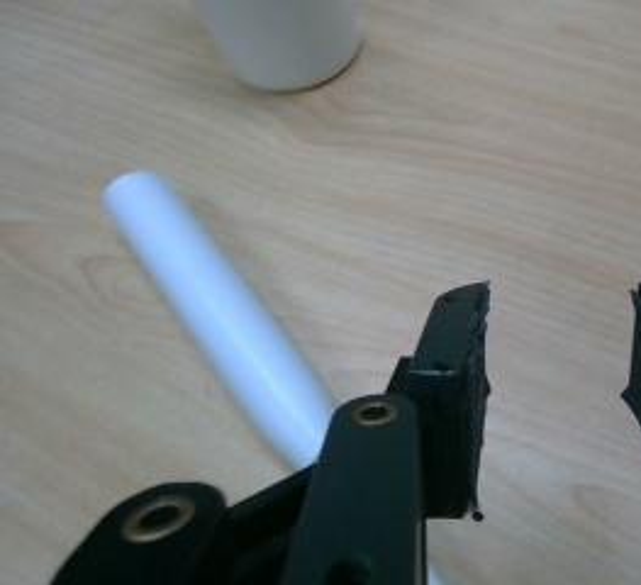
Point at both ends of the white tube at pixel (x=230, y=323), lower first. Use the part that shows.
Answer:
(x=323, y=453) and (x=125, y=175)
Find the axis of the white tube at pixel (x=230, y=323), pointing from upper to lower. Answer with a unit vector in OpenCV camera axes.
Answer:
[0.50, 0.62, -0.60]
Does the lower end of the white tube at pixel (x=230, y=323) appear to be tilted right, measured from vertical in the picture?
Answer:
yes
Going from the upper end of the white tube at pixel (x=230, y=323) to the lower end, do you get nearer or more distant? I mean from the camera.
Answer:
nearer
